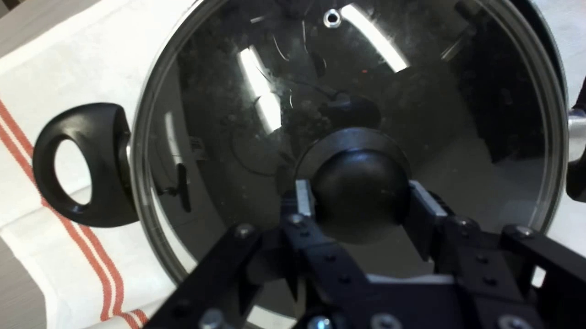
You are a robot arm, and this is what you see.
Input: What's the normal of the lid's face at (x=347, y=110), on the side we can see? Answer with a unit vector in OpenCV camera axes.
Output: (-0.01, 0.25, -0.97)
